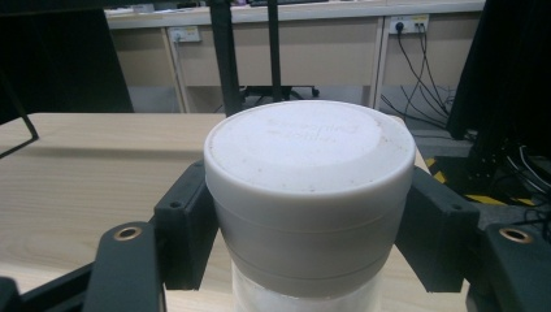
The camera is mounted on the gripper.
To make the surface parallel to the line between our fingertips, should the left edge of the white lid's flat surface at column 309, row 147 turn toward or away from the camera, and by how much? Turn it 4° toward the camera.
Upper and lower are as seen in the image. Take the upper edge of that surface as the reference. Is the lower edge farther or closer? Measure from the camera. Closer.
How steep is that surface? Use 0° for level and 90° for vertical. 1°.
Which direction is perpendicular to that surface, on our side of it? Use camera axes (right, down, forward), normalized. [-0.06, -0.85, -0.52]
